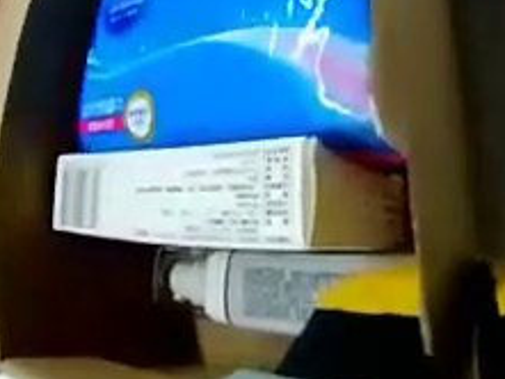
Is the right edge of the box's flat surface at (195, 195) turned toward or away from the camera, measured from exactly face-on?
Toward the camera
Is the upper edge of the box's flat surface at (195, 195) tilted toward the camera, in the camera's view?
No
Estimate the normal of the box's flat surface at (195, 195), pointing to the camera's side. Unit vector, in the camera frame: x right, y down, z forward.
(-0.59, -0.15, -0.79)
